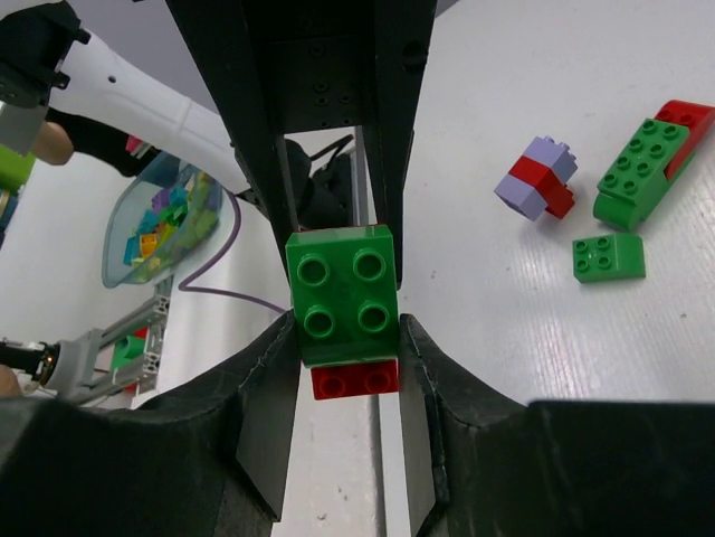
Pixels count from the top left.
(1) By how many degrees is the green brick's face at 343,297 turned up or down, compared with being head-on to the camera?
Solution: Down by 18 deg.
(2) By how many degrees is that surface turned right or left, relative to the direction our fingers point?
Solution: Right by 3 deg.
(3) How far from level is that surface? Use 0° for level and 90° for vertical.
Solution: 56 deg.
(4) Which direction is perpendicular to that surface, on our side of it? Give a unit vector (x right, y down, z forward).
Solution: x=0.01, y=0.25, z=-0.97
